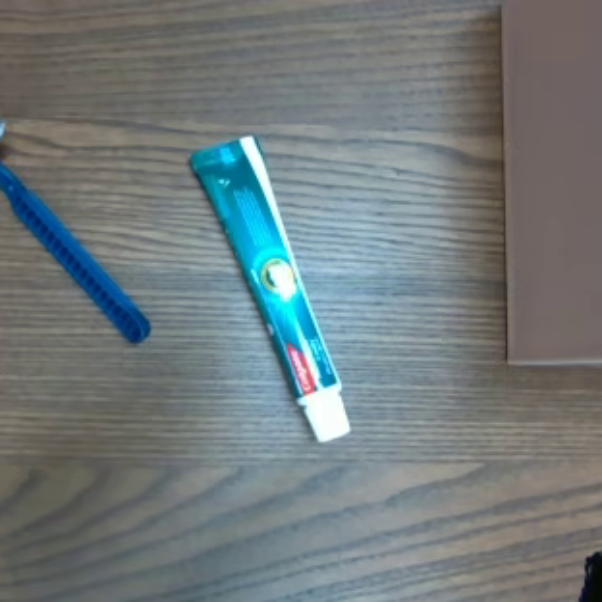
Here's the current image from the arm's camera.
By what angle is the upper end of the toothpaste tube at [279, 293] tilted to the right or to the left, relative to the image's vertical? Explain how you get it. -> Ends: upper [221, 143]; lower [335, 438]
Result: to the left by 21 deg
